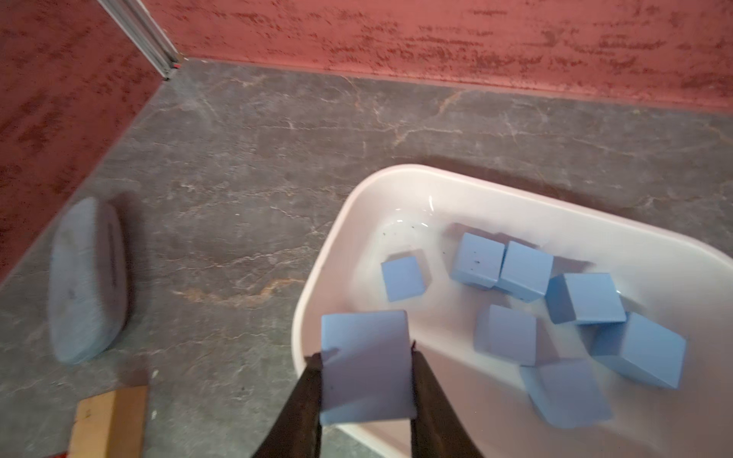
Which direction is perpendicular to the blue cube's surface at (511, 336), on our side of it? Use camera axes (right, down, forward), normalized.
(-0.13, -0.41, -0.90)

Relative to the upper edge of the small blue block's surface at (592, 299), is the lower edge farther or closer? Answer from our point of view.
Closer

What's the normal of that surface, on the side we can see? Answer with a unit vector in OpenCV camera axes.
(-0.10, -0.40, -0.91)

